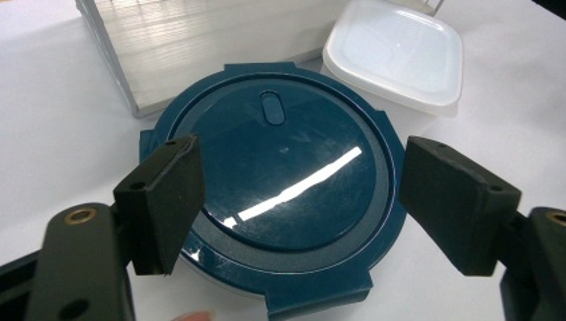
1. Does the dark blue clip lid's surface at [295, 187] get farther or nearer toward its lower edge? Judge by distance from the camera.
Nearer
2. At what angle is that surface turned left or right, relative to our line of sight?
12 deg right
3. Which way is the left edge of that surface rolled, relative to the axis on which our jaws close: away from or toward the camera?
Toward the camera
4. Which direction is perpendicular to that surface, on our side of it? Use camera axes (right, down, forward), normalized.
x=0.15, y=-0.50, z=-0.85
